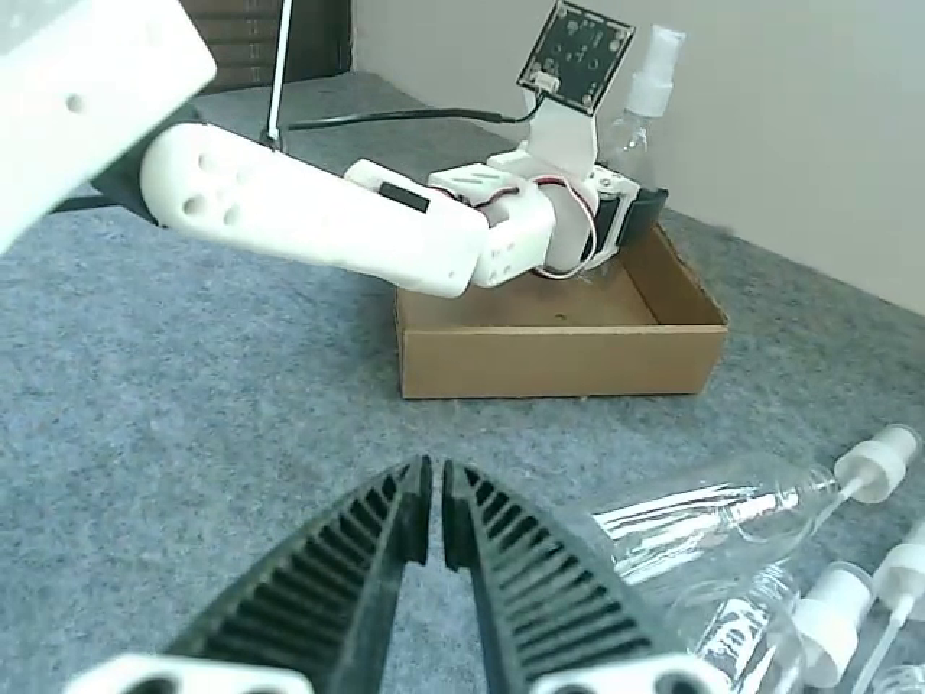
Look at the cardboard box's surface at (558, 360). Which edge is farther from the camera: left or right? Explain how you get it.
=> Normal (right, down, forward): x=0.12, y=0.64, z=-0.76
Result: right
